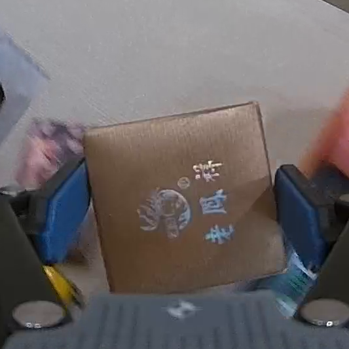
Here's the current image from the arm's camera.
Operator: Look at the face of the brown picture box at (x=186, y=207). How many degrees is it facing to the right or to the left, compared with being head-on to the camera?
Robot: 1° right
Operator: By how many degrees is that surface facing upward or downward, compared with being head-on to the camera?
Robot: 5° down
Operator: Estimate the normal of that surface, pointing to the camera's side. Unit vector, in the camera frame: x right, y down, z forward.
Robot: [0.00, 0.02, -1.00]
